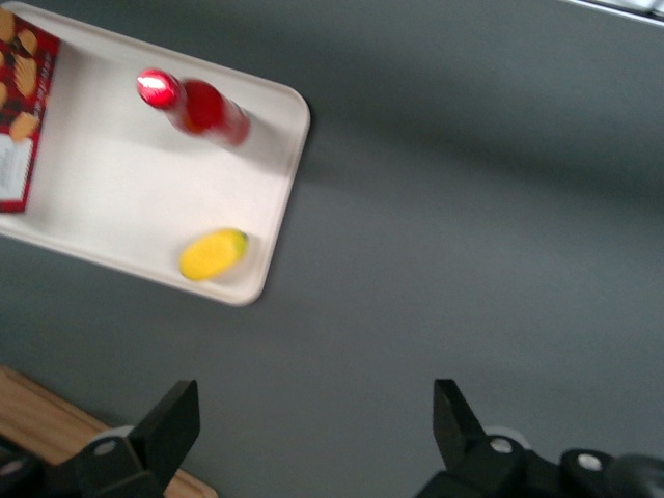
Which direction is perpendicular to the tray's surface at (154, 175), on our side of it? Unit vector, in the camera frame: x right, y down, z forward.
x=-0.04, y=0.13, z=-0.99
